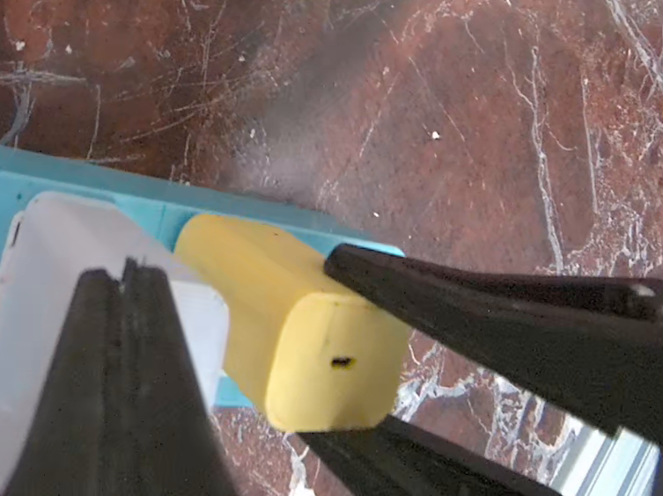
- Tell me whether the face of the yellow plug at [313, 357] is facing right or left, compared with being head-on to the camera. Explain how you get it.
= Normal (right, down, forward): (0.67, 0.40, -0.63)
Result: right
